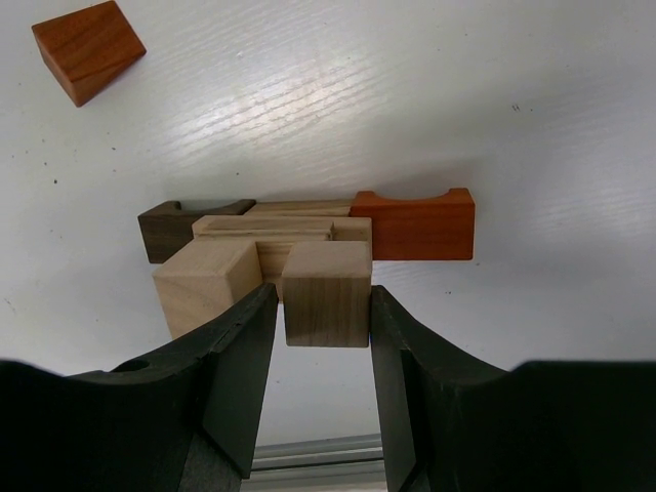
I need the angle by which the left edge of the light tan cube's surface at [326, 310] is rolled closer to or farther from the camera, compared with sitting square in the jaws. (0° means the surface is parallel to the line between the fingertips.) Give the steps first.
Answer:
Normal (right, down, forward): x=-0.06, y=0.44, z=-0.89
Line between the fingertips: x=1.00, y=0.00, z=-0.03
Result: Farther by 2 deg
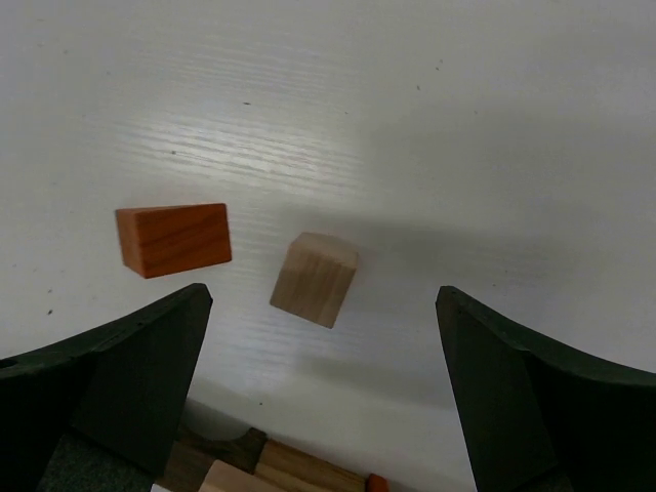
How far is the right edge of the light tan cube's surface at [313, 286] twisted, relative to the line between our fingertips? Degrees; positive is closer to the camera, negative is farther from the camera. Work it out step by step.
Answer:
Normal (right, down, forward): x=-0.12, y=0.20, z=-0.97
Line between the fingertips: x=1.00, y=0.00, z=-0.03
Result: 5
